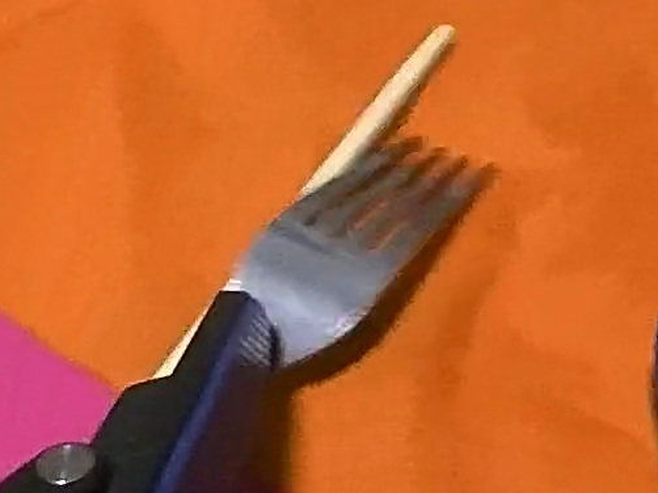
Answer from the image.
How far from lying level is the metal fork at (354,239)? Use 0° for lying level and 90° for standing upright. 14°
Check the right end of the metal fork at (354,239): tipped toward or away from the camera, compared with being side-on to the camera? Away from the camera
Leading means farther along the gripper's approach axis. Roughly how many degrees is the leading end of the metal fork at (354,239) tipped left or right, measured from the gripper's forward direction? 31° right
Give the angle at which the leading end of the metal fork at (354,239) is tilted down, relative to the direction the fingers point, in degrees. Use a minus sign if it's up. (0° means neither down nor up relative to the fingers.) -14
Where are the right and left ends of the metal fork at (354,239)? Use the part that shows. (459,144) and (248,332)
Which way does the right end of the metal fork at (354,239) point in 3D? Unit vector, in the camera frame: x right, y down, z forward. (0.61, -0.53, 0.59)
